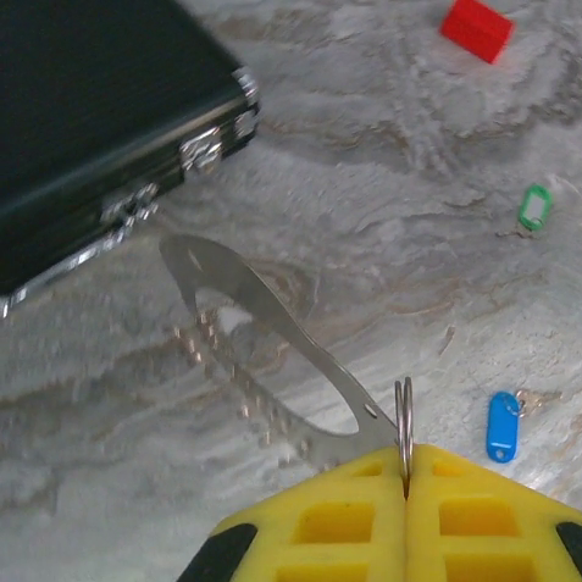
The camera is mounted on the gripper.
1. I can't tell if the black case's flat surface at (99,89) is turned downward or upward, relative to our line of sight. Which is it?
Up.
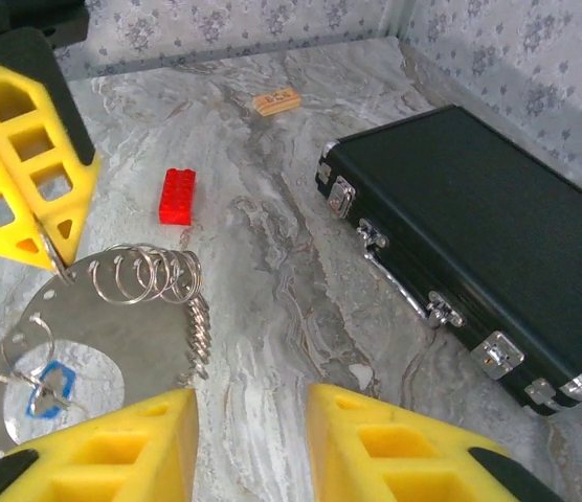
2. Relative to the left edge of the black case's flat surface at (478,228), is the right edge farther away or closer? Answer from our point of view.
Farther away.
